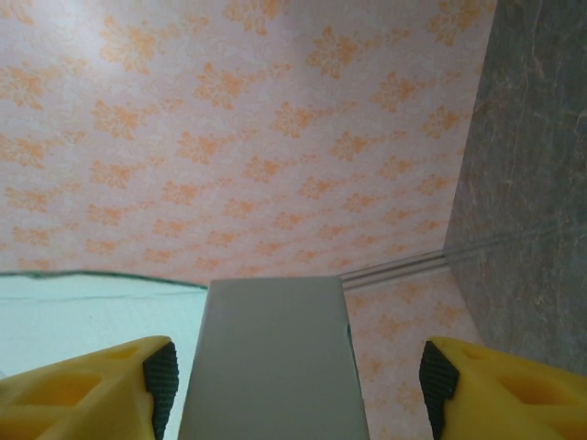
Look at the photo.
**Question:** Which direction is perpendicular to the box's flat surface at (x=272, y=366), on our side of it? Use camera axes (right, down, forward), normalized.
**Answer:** (-0.02, -0.78, -0.63)

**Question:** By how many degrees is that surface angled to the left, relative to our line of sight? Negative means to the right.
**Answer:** 4

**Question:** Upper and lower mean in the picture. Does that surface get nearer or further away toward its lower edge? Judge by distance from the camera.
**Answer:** Nearer.

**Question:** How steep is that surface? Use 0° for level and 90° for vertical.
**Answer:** 75°.

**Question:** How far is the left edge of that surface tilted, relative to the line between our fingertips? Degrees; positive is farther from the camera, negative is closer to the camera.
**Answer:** 0

